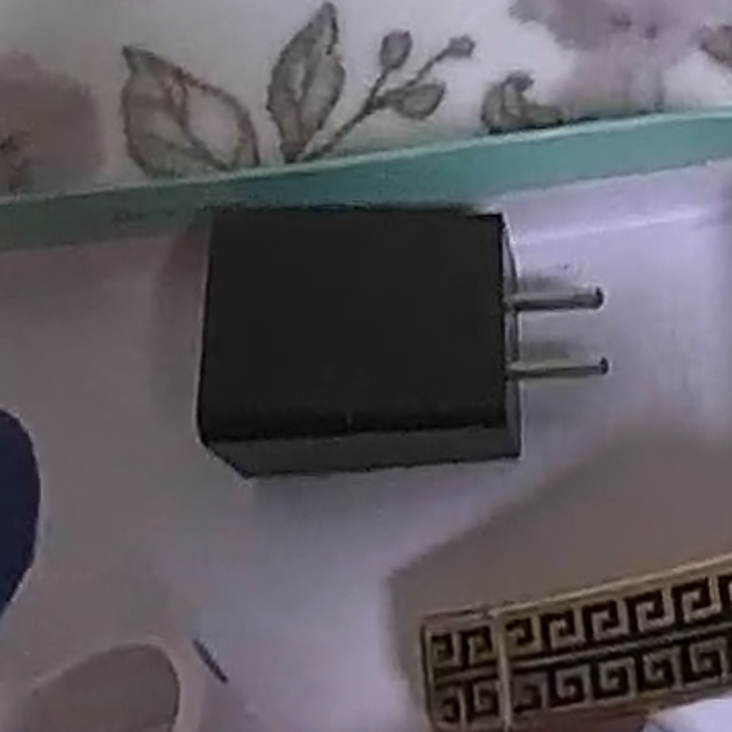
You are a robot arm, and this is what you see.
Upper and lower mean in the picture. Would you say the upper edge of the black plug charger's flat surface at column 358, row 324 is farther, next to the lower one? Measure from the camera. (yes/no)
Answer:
Yes.
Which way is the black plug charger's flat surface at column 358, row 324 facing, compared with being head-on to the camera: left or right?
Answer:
Left.
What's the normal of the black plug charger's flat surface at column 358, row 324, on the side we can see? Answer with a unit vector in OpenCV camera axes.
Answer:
[-0.18, -0.30, -0.94]
